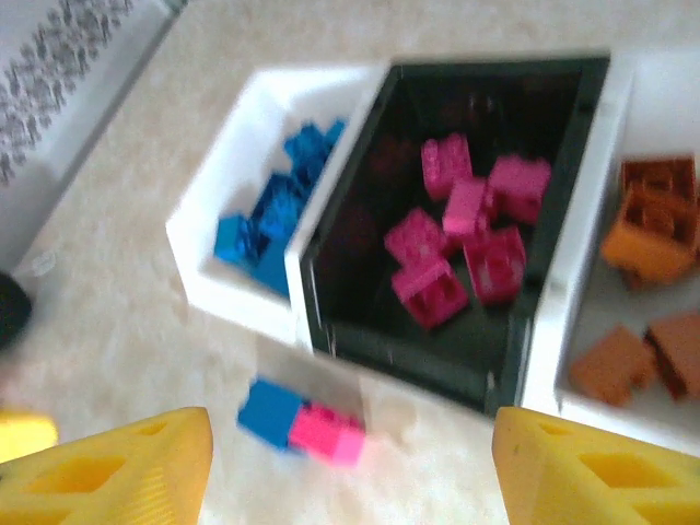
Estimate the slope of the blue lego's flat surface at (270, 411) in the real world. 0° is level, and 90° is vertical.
1 degree

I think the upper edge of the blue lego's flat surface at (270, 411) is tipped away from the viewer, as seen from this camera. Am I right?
Yes

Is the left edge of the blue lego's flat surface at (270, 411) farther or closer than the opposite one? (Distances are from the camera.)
Farther

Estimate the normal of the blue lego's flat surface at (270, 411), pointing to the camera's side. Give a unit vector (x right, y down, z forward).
[-0.42, -0.42, -0.80]

